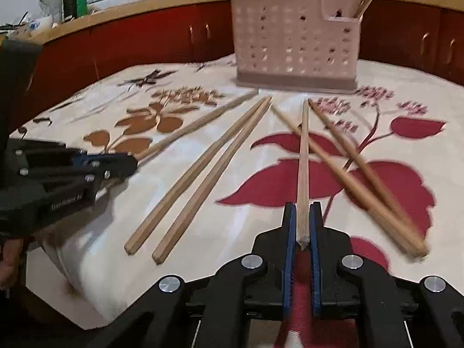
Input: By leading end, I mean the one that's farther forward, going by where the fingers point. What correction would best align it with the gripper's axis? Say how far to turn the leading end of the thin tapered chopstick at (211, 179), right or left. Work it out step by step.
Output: Ends: upper (271, 97); lower (156, 263)
Axis, lower to upper (right, down, forward): [0.39, -0.61, 0.69]
Fingers: [0.25, -0.36, 0.90]
Result: turn it left by 11 degrees
